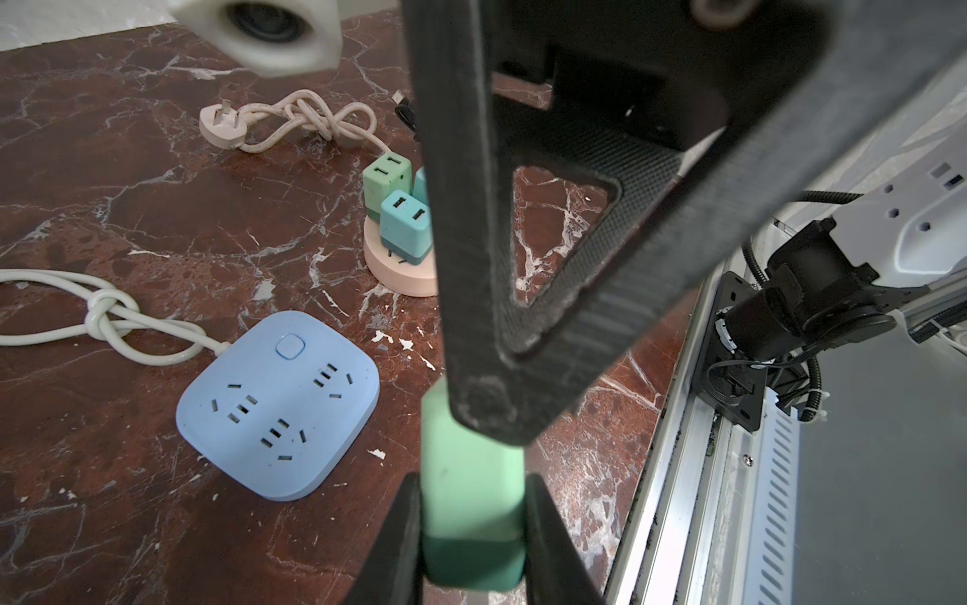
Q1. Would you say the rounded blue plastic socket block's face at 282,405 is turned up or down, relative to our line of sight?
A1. up

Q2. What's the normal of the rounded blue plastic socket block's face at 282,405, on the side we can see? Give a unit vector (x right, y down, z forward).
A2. [0.25, -0.52, -0.82]

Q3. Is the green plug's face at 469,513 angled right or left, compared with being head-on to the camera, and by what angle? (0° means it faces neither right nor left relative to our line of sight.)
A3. left by 5°

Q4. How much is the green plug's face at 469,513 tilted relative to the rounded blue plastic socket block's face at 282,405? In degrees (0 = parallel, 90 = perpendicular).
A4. 32°

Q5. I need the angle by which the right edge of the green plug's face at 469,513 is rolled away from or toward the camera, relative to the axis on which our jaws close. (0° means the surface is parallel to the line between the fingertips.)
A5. toward the camera by 4°

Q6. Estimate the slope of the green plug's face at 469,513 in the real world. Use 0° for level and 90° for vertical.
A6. 32°

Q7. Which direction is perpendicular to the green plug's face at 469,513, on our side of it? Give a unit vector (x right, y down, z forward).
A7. [-0.04, -0.10, -0.99]

